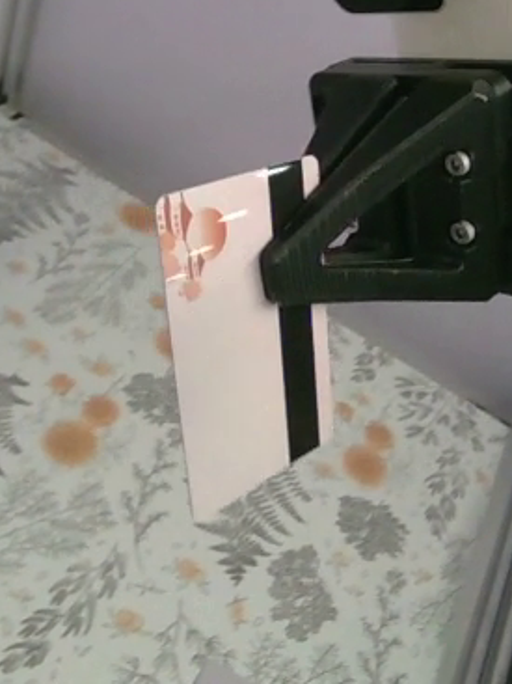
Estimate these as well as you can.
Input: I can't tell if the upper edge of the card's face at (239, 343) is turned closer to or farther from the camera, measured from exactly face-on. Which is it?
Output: closer
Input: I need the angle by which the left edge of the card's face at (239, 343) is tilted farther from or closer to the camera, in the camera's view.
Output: closer by 45°
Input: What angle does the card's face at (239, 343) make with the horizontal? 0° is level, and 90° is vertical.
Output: 58°
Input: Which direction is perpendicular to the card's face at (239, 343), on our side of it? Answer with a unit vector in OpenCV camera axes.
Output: x=0.70, y=0.24, z=-0.67
